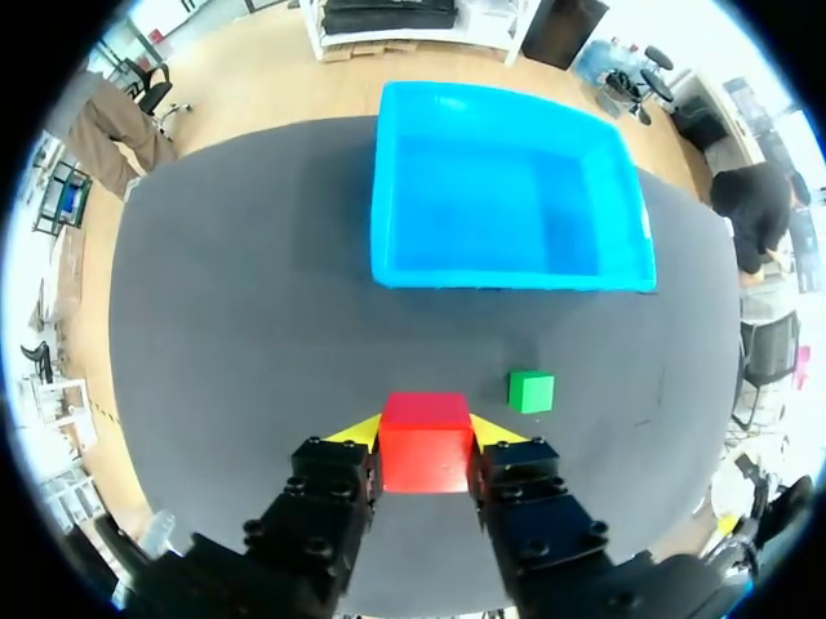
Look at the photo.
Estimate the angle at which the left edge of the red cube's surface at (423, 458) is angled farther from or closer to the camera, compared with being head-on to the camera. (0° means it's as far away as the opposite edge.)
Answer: 2° farther
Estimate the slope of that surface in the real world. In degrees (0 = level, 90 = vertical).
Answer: 8°
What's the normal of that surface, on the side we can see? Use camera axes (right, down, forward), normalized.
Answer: (-0.07, 0.03, -1.00)
